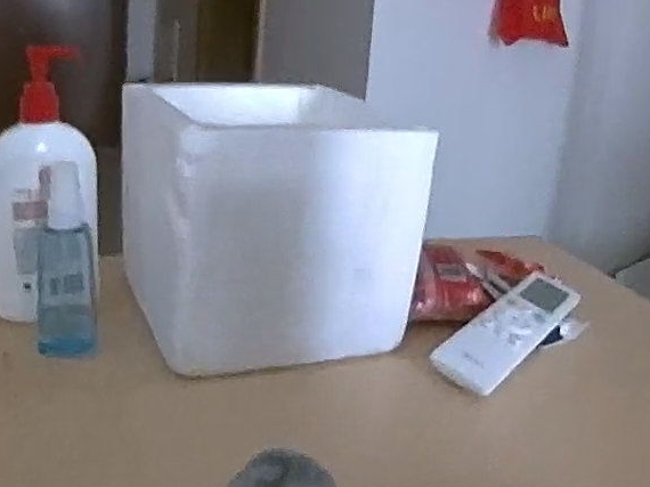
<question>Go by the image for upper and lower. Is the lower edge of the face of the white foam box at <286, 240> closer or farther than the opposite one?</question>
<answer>farther</answer>
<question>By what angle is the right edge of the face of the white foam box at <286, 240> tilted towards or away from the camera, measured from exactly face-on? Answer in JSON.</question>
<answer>{"direction": "away", "degrees": 24}</answer>
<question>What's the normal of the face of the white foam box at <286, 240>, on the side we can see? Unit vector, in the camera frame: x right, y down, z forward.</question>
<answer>(0.43, 0.36, -0.83)</answer>
